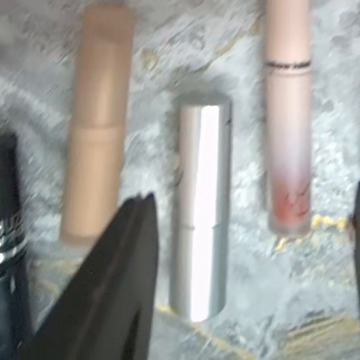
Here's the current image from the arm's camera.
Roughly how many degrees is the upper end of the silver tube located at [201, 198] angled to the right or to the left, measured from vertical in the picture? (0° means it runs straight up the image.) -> to the right by 2 deg
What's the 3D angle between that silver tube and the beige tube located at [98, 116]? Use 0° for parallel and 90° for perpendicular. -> 4 deg
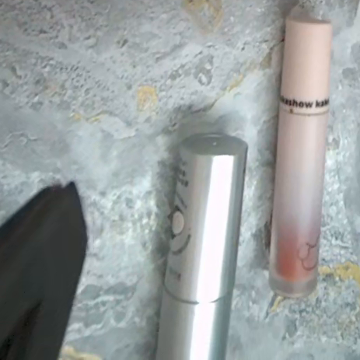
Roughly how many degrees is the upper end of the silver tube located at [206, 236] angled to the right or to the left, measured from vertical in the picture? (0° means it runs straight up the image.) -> to the right by 7 deg
